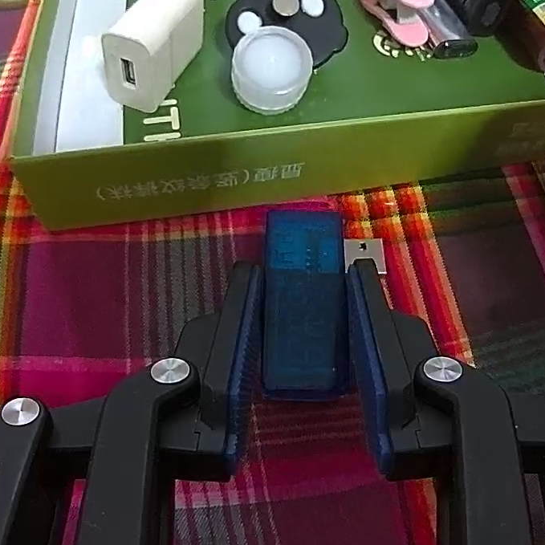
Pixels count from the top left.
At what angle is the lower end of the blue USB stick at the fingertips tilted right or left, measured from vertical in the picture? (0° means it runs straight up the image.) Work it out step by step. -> Ends: lower (308, 401); upper (300, 210)
Result: Right by 2°.
